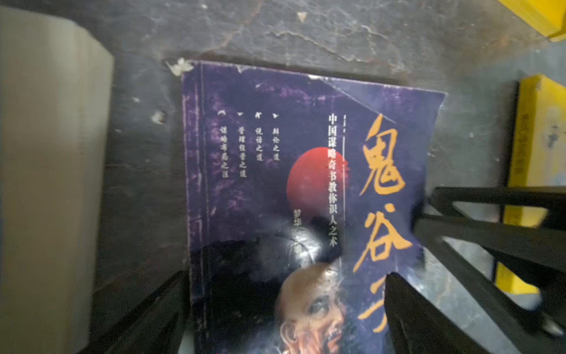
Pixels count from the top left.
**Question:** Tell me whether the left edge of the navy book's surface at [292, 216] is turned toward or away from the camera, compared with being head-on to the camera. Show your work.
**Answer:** Normal (right, down, forward): x=0.31, y=0.06, z=-0.95
Result: toward the camera

